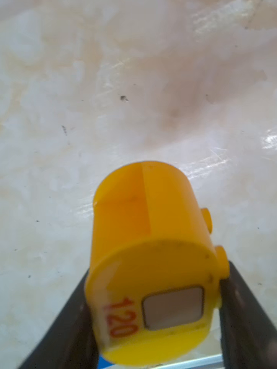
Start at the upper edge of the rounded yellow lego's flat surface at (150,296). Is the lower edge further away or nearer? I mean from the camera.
Further away.
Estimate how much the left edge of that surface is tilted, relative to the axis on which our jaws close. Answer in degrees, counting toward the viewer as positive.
7
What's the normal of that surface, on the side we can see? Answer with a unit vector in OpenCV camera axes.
(0.06, 0.55, -0.83)
